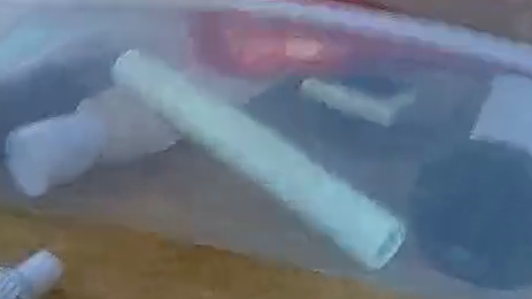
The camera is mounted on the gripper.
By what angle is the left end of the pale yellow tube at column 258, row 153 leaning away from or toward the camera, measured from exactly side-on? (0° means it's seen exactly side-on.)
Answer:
8 degrees toward.
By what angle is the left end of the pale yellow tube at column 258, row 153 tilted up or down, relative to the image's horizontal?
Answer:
35 degrees up.
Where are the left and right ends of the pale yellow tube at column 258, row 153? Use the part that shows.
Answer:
column 117, row 58 and column 394, row 255
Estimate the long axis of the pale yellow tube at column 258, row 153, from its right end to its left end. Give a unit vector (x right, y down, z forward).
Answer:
(-0.80, -0.58, -0.14)
